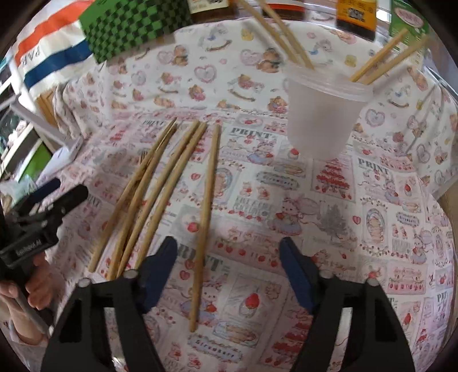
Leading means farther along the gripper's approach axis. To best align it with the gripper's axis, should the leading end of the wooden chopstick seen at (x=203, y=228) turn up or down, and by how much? turn it down by 43°
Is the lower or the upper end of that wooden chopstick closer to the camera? the lower end
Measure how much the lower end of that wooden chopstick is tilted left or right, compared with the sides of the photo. left by 7°
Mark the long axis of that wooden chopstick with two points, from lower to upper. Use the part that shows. (x=193, y=332) and (x=219, y=124)
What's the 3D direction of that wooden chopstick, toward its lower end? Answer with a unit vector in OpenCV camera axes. (-0.06, 0.82, -0.56)
